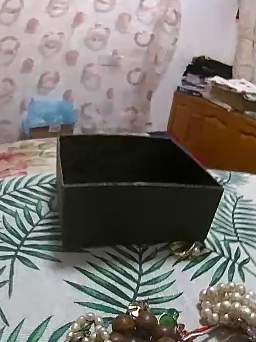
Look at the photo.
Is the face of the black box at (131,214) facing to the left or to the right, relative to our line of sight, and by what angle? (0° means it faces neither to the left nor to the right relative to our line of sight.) To the right by 17 degrees
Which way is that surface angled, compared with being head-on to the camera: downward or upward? Downward
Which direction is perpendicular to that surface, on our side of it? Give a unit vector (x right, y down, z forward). x=0.24, y=0.42, z=-0.88
